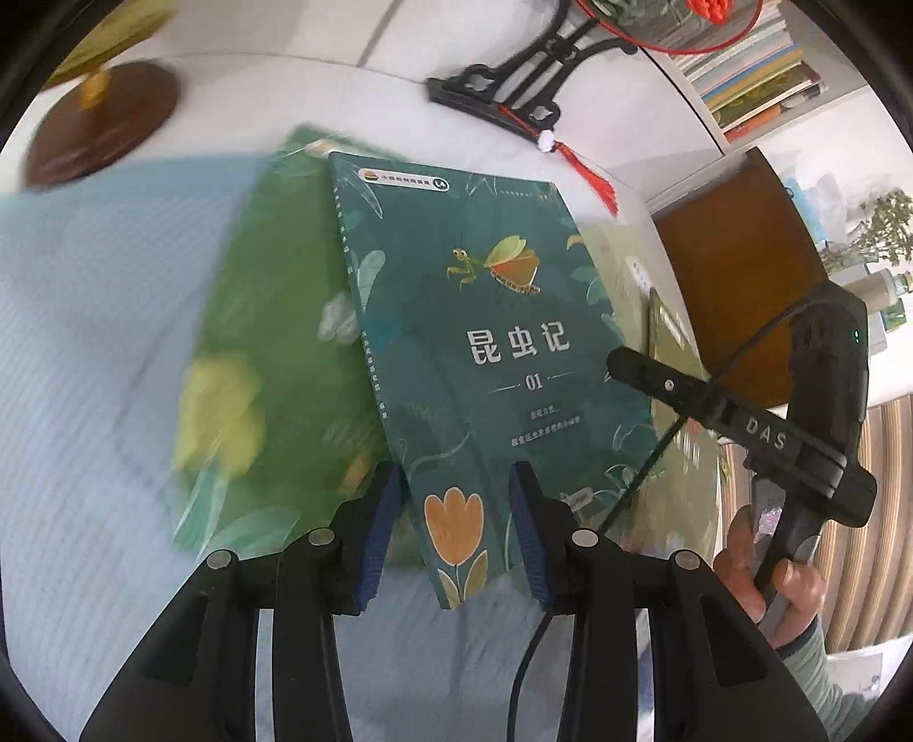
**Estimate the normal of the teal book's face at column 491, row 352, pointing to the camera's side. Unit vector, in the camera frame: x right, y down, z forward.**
x=0.44, y=-0.30, z=-0.85

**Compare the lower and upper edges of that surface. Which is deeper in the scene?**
Upper.

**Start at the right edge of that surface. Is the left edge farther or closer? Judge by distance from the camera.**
Closer.

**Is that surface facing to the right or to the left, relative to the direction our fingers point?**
Right.

